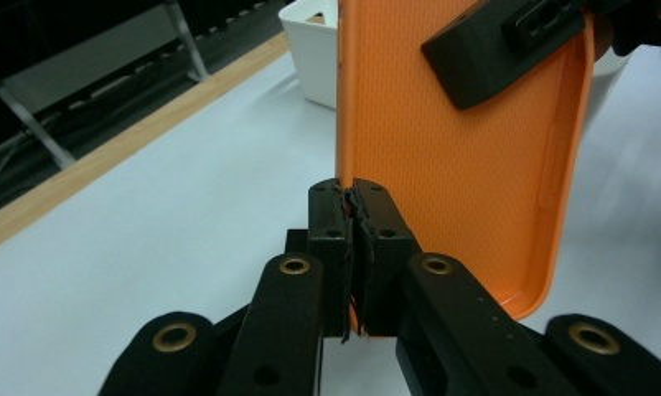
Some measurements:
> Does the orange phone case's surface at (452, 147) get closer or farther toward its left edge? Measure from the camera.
closer
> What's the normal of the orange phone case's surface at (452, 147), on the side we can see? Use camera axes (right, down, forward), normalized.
[0.10, 0.15, -0.98]
